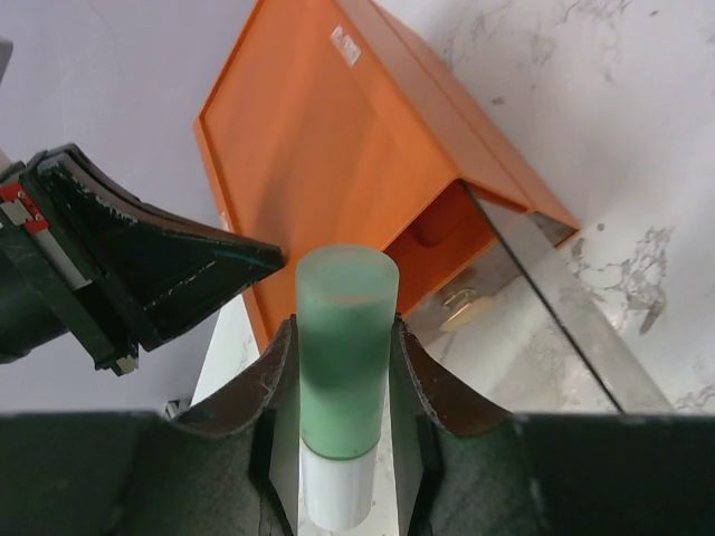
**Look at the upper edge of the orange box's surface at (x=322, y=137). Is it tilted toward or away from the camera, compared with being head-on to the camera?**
Away from the camera

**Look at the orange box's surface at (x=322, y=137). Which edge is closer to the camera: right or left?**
The right edge

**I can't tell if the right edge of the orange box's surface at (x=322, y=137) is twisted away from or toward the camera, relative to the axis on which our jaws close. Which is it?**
Toward the camera

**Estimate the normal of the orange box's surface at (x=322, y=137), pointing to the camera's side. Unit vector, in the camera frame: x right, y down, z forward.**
[-0.73, -0.08, -0.68]

